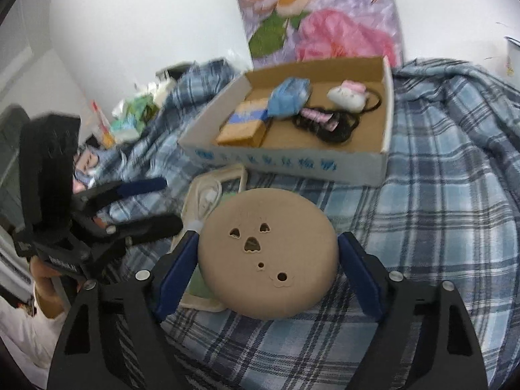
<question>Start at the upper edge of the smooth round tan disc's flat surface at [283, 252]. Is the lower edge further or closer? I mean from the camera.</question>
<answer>Closer</answer>
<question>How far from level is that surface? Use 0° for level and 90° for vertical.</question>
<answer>22°</answer>
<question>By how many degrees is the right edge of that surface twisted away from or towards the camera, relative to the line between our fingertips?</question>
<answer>0°</answer>
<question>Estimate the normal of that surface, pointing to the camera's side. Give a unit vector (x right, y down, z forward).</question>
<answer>[-0.02, -0.57, -0.82]</answer>
